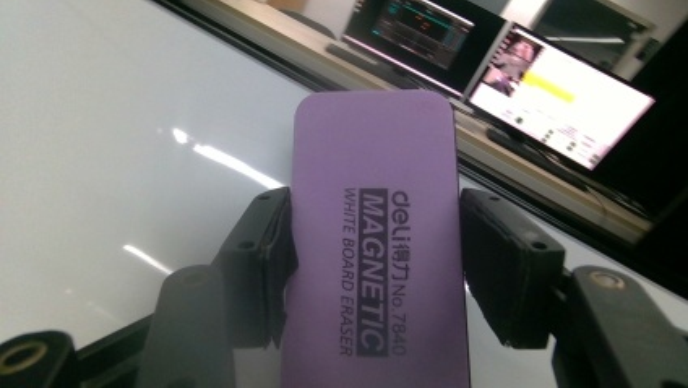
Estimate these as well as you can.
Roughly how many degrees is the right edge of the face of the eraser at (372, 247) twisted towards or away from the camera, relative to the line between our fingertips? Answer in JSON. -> {"direction": "none", "degrees": 0}
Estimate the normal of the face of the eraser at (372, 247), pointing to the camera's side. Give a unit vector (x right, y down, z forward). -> [0.02, -0.14, -0.99]
